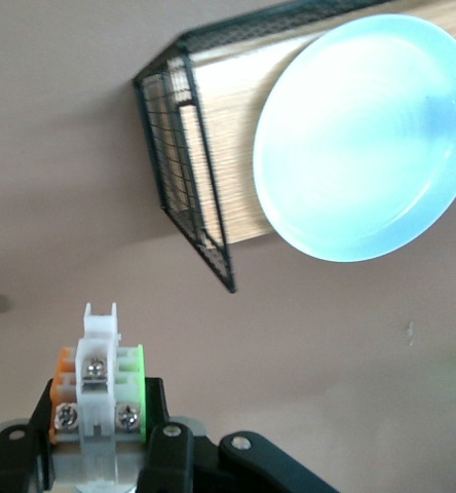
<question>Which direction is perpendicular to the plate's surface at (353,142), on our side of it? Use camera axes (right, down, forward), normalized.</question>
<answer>x=0.33, y=0.32, z=-0.89</answer>
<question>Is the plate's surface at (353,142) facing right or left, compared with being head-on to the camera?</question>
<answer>Right</answer>
